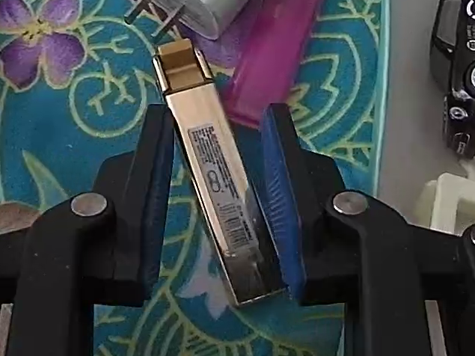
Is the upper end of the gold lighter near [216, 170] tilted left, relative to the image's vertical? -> Yes.
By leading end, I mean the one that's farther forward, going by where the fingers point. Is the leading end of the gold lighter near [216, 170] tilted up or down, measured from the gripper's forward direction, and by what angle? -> 39° up.
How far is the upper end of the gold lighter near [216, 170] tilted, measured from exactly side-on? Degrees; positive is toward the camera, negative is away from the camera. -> -15
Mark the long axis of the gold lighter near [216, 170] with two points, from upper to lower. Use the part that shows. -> [173, 41] and [262, 297]
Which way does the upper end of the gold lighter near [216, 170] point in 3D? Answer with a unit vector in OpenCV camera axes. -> (-0.33, -0.92, 0.21)
